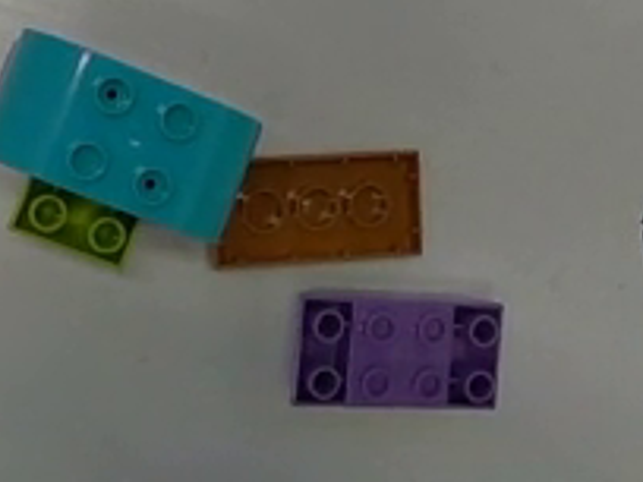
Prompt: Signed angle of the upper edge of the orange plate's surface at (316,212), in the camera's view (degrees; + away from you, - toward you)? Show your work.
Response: Normal (right, down, forward): (0.25, 0.07, -0.97)
Result: -3

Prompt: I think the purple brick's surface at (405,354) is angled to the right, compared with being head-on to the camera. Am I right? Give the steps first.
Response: Normal (right, down, forward): (0.28, 0.05, -0.96)
Result: Yes.

